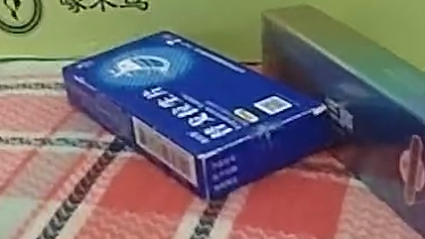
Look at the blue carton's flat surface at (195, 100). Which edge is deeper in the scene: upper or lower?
The upper edge.

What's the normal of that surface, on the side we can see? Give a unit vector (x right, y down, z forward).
[-0.09, -0.87, -0.48]

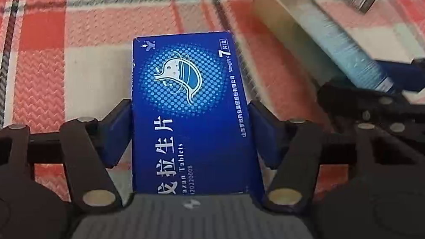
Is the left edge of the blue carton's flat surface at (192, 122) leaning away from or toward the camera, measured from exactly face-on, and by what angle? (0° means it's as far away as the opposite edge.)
0°.

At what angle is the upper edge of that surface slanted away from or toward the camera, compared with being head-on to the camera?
Away from the camera by 22°.

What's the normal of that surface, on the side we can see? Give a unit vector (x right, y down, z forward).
[0.06, -0.38, -0.92]

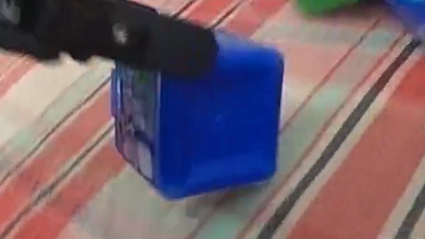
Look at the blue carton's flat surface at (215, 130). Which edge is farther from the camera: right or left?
The right edge.

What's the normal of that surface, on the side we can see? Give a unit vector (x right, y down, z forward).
[0.46, 0.32, -0.83]

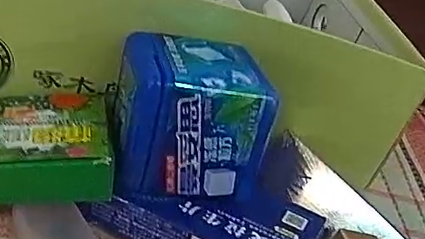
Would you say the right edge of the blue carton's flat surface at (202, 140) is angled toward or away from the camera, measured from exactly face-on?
Away from the camera.

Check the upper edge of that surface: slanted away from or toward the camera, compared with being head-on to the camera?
Toward the camera.

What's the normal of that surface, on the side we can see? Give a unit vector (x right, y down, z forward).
[0.21, 0.47, -0.85]

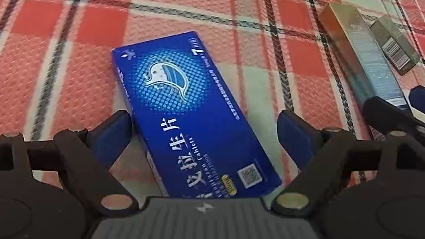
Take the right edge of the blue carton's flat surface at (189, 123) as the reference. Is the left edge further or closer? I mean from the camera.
Closer.

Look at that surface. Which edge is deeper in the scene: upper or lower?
The upper edge.

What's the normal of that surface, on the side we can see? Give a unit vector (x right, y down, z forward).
[0.22, -0.42, -0.88]

